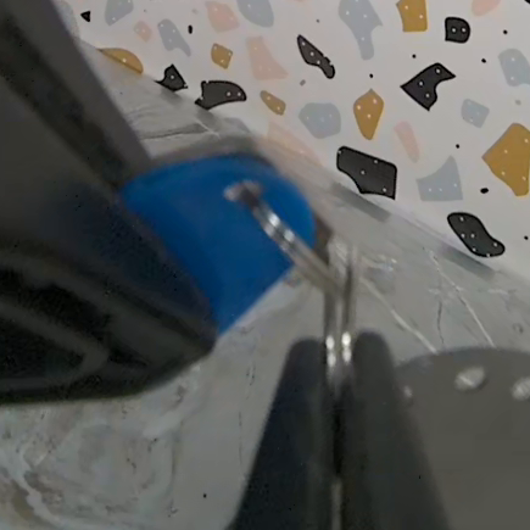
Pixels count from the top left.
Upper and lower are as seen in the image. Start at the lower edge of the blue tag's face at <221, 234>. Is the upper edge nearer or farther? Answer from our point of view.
nearer
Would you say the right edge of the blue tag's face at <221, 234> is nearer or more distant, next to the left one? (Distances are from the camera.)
more distant
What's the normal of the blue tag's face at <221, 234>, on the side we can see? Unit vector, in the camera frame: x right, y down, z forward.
[0.25, 0.72, -0.64]
